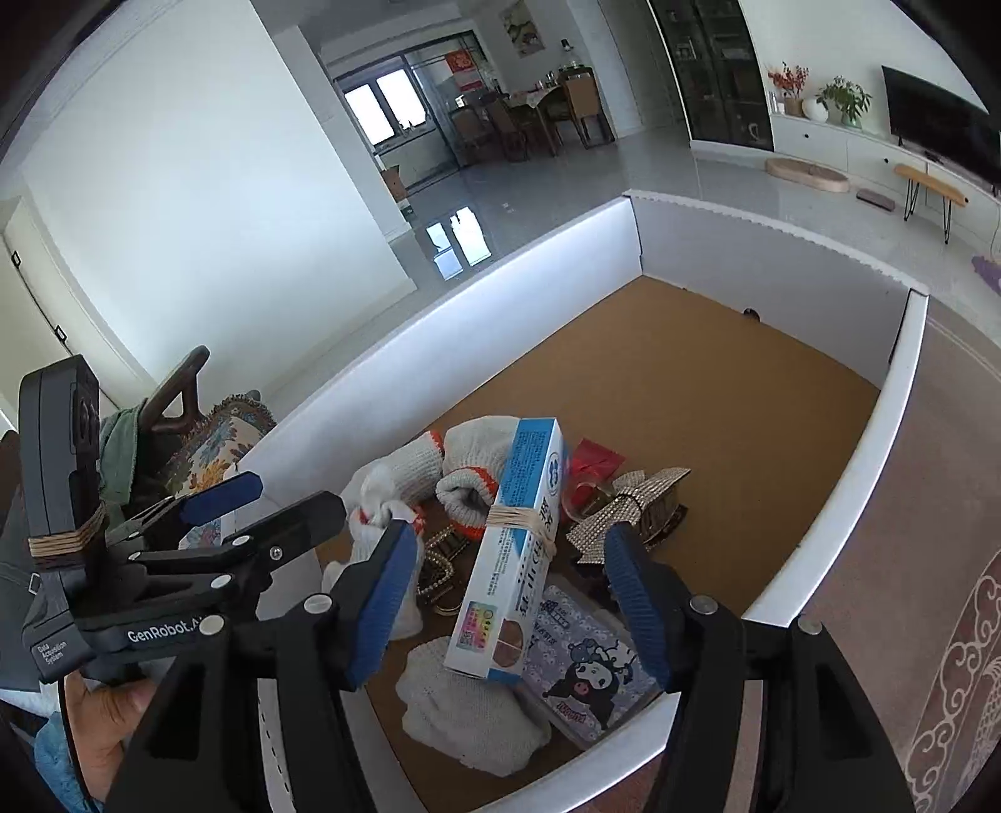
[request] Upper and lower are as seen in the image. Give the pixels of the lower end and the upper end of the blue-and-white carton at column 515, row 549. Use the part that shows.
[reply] column 481, row 680 and column 547, row 416
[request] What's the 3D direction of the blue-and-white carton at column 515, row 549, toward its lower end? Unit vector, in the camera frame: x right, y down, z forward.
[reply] (-0.25, 0.76, -0.60)
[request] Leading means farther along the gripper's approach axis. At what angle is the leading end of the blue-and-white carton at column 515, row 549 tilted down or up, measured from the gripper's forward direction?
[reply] up by 40 deg
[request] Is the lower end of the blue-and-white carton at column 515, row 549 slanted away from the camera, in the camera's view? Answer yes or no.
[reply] no
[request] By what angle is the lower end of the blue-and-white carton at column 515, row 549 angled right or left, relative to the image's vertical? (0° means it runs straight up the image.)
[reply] left by 14 deg
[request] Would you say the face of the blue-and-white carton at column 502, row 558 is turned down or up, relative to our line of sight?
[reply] up
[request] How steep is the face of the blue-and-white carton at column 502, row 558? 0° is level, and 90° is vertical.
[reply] 3 deg
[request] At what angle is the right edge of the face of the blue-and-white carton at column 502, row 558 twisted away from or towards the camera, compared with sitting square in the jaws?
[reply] towards the camera by 18 deg
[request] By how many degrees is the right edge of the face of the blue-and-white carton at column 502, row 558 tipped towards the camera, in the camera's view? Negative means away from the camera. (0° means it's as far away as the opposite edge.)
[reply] 19
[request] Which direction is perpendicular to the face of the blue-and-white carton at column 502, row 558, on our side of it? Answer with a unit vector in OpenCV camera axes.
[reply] (-0.31, -0.66, -0.69)
